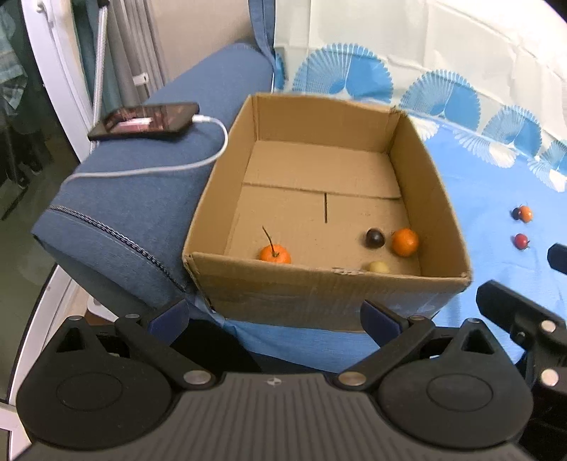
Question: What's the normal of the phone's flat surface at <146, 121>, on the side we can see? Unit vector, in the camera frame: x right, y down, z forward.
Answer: (0.06, -0.58, -0.82)

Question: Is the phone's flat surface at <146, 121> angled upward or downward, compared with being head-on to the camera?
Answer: Up

